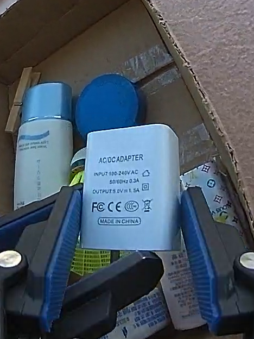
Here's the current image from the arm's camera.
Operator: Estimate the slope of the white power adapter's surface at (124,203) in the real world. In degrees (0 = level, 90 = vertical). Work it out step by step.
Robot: Normal (right, down, forward): x=-0.41, y=-0.13, z=-0.90
Up: x=-0.50, y=-0.20, z=-0.84
Result: 7 deg
